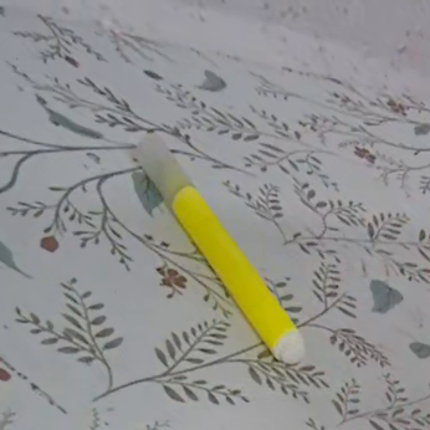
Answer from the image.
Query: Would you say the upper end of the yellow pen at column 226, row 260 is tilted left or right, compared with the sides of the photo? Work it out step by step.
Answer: Ends: upper column 141, row 141; lower column 300, row 363
Result: Left.
